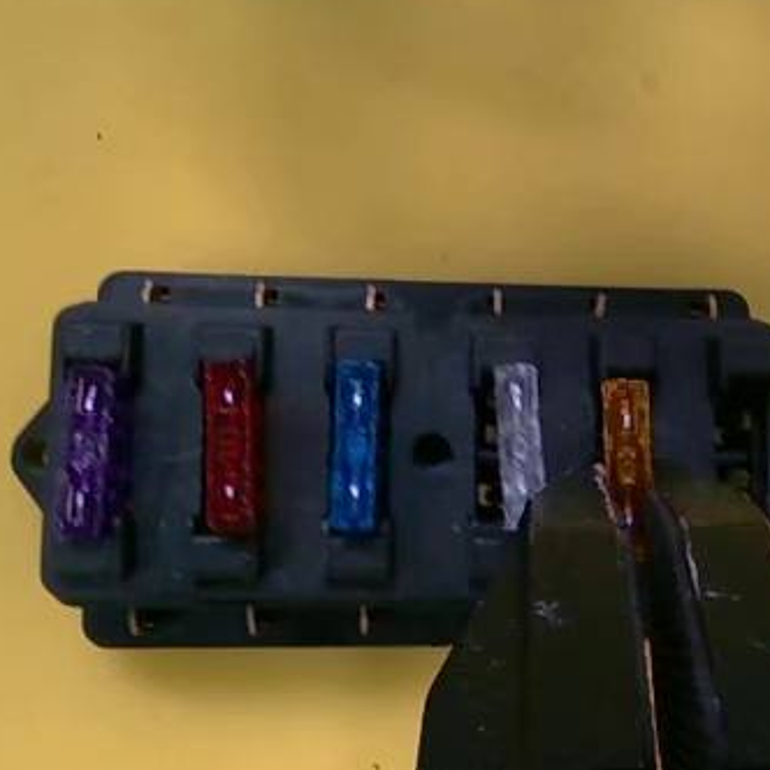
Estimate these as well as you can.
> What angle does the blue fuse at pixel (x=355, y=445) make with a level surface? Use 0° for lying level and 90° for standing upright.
3 degrees
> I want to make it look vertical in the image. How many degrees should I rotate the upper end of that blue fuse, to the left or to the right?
Turn it left by 2 degrees
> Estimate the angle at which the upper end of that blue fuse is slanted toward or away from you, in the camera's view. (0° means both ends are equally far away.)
Away by 7 degrees
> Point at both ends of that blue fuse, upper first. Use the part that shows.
(x=358, y=360) and (x=353, y=532)
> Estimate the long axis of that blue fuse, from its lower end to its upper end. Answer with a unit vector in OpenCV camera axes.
(0.03, -0.98, 0.18)
